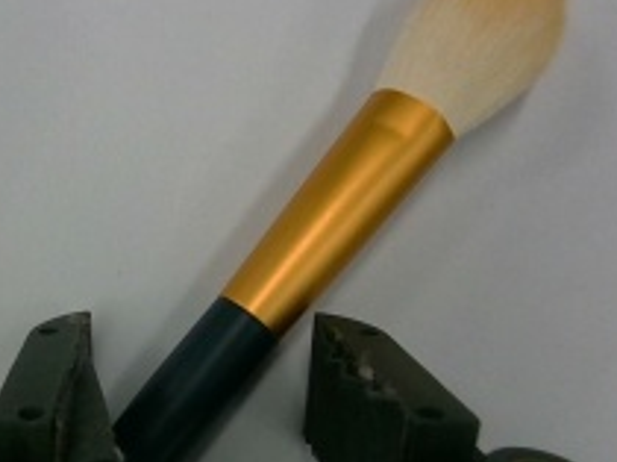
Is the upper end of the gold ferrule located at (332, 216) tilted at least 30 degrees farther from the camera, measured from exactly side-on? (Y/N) N
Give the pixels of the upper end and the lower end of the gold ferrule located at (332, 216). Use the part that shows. (427, 104) and (248, 315)
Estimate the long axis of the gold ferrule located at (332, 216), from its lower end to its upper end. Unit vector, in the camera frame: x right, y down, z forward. (0.61, -0.73, 0.30)
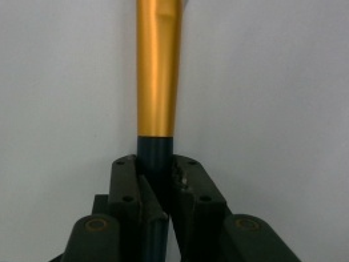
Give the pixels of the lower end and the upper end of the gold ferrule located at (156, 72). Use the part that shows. (154, 135) and (159, 0)
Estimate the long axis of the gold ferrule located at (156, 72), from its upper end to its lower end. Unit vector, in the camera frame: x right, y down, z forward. (-0.04, 0.99, 0.12)
